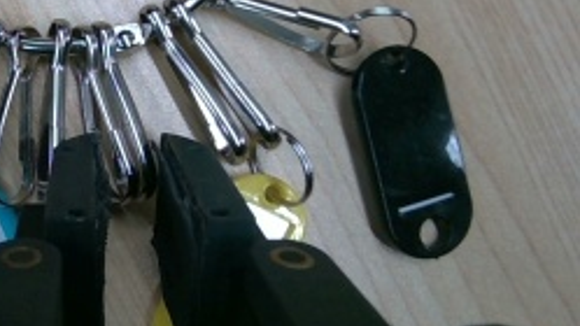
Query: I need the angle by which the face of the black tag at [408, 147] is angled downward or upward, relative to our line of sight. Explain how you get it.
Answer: Normal (right, down, forward): (0.41, 0.04, -0.91)
Result: 1° down
